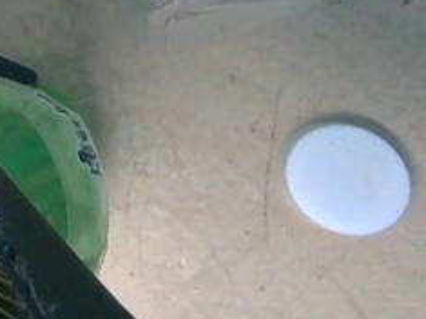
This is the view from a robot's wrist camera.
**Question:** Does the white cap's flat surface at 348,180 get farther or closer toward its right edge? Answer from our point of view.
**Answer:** Farther

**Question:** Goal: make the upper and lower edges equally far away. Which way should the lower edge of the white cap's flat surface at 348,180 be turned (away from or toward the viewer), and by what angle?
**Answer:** Turn it toward the viewer by 1 deg

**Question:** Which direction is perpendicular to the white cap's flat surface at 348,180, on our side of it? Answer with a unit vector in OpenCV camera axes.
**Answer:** [0.12, 0.01, -0.99]

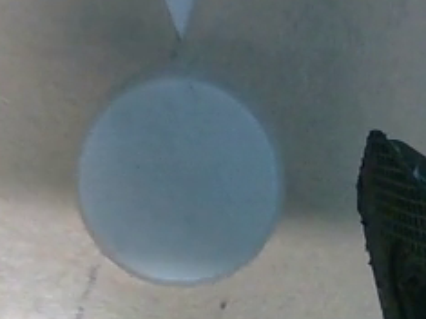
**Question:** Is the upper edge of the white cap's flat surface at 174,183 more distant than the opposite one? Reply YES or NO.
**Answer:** NO

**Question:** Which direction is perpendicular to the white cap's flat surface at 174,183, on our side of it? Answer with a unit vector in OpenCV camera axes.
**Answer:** [0.03, 0.16, -0.99]

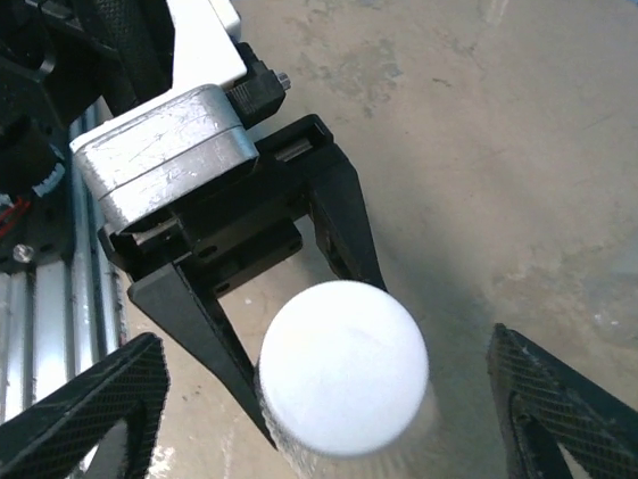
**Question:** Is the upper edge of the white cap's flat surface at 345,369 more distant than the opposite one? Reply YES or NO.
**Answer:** YES

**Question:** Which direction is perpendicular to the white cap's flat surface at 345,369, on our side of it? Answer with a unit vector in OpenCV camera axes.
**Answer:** [-0.03, -0.40, -0.91]

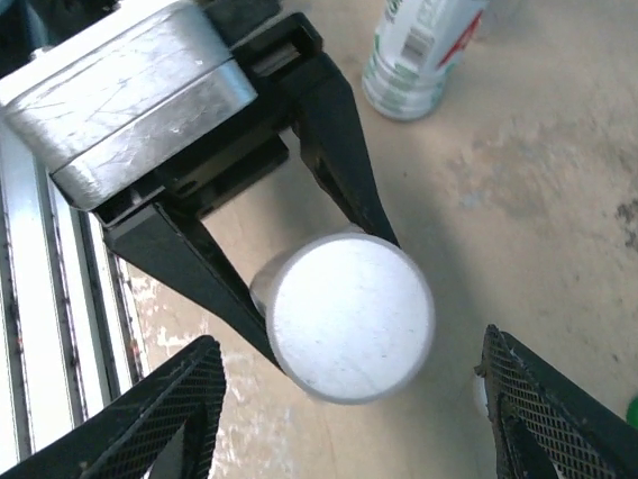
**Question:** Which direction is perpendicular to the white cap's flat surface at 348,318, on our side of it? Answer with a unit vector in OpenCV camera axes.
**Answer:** [-0.04, -0.16, -0.99]

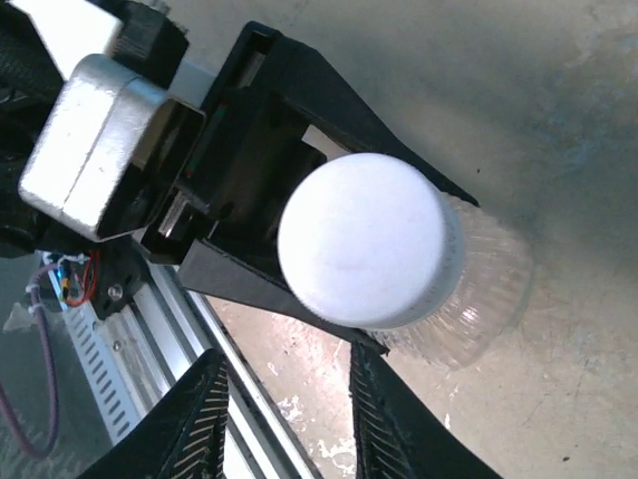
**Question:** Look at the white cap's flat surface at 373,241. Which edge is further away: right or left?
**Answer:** Left

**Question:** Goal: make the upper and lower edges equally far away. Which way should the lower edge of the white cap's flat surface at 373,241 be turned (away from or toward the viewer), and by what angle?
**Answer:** Turn it away from the viewer by 7 deg

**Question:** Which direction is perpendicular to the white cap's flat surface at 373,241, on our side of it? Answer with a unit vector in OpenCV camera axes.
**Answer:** [-0.35, -0.13, -0.93]

